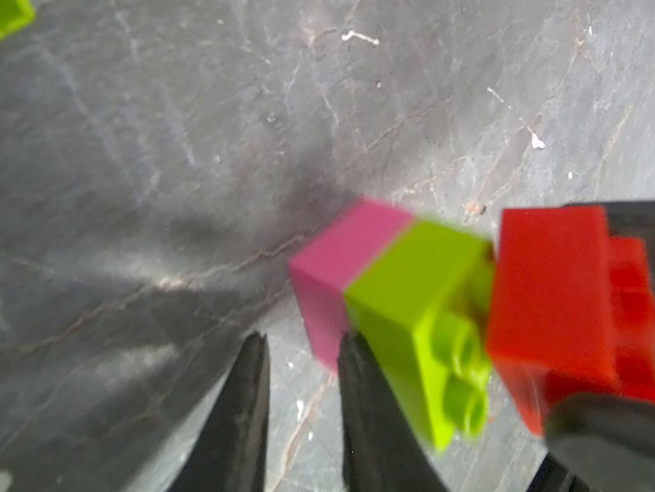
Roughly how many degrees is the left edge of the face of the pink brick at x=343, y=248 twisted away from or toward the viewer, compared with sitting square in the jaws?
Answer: Away from the viewer by 16°
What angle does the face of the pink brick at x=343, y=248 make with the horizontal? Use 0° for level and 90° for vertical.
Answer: 89°
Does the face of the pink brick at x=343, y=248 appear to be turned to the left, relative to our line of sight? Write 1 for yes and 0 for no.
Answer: 1
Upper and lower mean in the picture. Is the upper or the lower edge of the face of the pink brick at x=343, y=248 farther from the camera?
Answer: The upper edge
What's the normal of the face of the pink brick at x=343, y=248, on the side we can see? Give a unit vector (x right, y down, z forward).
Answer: (-0.25, -0.78, -0.58)
